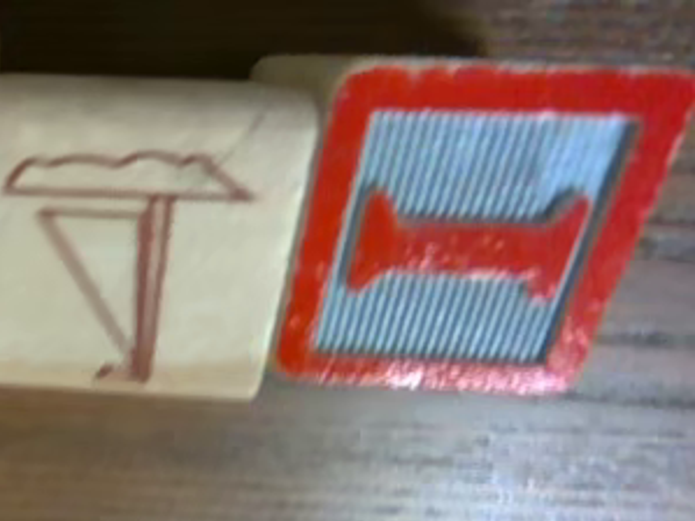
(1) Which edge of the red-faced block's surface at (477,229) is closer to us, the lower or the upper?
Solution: upper
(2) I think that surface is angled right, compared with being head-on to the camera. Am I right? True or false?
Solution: true
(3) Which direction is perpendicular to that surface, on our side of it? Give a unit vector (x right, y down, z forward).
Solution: [0.36, 0.27, -0.89]
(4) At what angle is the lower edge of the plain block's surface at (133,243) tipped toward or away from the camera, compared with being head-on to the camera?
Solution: 13 degrees away
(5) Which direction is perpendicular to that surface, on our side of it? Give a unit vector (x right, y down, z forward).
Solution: [0.35, 0.26, -0.90]
